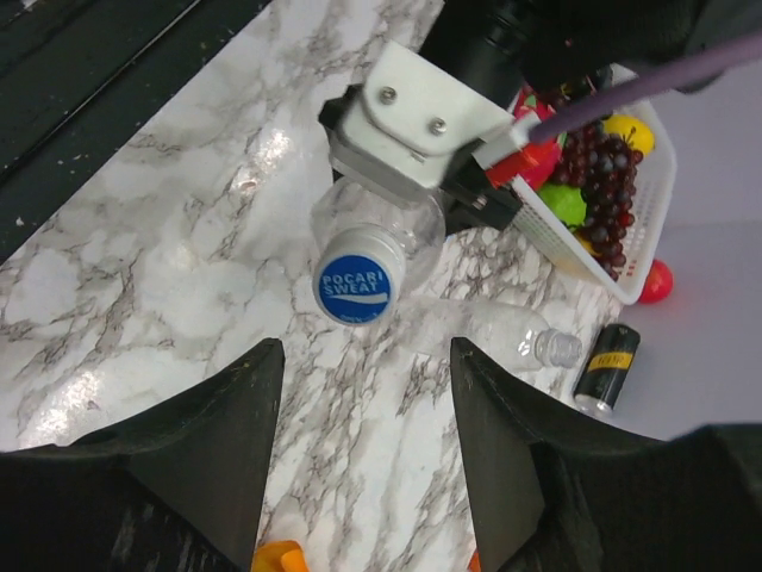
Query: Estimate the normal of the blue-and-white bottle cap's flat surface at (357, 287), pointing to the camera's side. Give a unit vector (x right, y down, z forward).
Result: [-0.16, 0.39, -0.91]
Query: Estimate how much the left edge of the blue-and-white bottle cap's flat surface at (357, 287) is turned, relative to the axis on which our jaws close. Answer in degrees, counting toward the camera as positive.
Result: -9
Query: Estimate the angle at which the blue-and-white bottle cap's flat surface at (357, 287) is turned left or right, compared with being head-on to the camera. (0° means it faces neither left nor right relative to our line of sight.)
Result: Left by 13 degrees
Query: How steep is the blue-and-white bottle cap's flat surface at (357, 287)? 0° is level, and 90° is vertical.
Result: 49 degrees
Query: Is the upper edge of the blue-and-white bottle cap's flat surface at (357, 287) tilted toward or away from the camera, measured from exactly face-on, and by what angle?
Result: Toward the camera by 24 degrees
